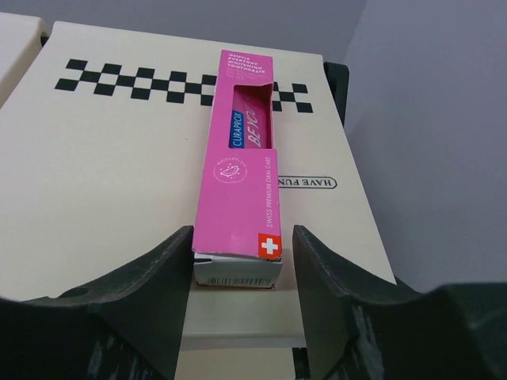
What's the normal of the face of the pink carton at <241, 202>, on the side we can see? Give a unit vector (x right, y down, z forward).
(0.07, -0.61, -0.79)
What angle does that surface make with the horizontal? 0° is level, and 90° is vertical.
5 deg
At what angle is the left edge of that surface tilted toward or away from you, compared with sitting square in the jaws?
5 deg toward
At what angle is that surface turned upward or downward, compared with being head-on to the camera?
35 deg up
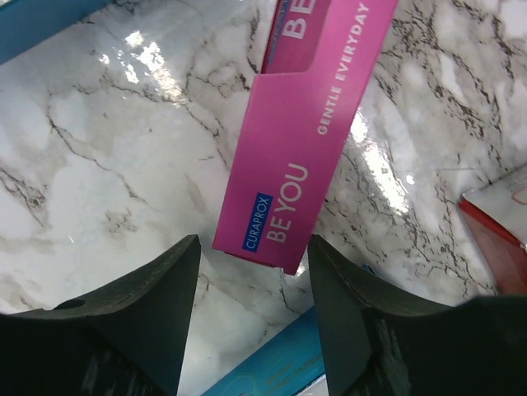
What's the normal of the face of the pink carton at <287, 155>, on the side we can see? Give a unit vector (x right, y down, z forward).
(-0.10, 0.39, -0.92)
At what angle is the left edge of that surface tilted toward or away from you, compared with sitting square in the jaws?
6 deg away
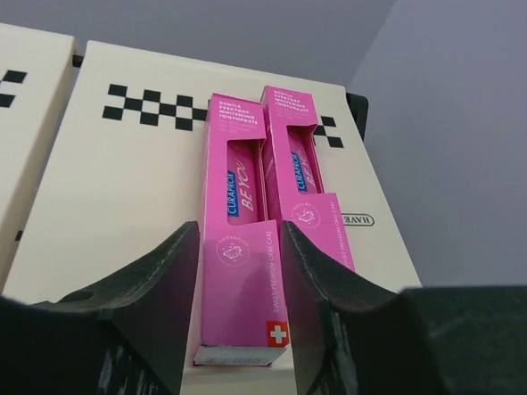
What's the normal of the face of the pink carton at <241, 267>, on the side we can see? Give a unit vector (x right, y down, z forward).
(0.27, -0.60, -0.75)
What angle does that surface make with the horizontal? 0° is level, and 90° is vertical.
2 deg
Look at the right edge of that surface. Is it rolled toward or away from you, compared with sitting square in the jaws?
Away
